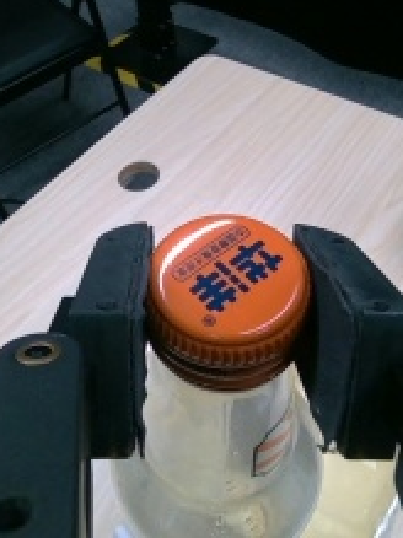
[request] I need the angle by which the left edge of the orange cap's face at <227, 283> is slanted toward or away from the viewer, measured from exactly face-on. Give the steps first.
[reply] Normal (right, down, forward): x=0.01, y=-0.64, z=-0.77
Result: 3° toward
